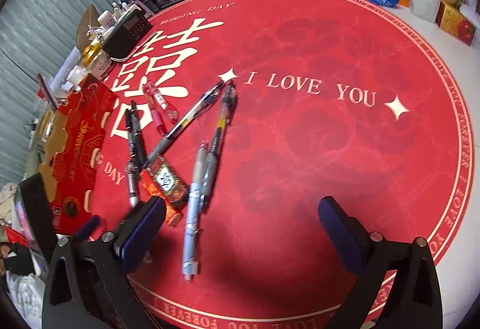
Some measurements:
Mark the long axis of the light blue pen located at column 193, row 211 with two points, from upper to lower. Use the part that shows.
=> column 202, row 141 and column 188, row 280
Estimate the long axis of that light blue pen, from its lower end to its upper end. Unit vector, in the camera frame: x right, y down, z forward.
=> [0.08, -0.96, 0.26]
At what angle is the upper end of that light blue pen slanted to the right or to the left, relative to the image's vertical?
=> right by 6°
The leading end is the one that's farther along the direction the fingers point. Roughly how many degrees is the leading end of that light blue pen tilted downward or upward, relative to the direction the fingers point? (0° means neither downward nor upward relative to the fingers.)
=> up by 54°
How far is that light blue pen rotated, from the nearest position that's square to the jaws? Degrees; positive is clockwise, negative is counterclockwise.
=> 5
